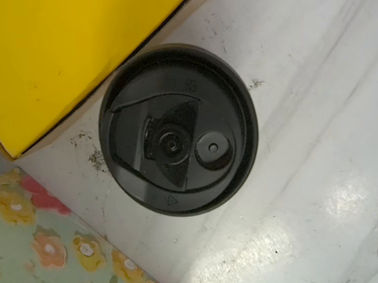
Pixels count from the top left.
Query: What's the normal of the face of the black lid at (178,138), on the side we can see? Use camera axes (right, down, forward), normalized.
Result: x=-0.08, y=0.25, z=-0.96
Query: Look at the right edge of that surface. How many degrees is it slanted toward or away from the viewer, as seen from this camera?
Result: toward by 7 degrees
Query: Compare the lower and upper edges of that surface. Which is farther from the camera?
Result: lower
